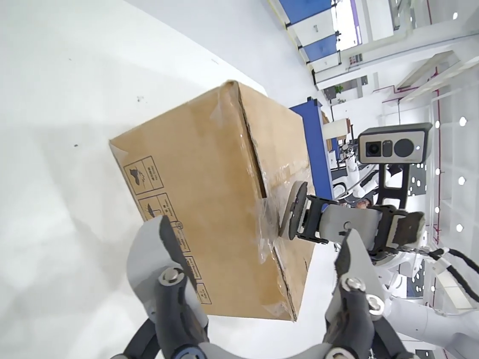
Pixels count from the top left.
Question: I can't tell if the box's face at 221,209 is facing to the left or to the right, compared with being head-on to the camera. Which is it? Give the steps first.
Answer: Normal (right, down, forward): (-0.42, 0.18, -0.89)
Result: left

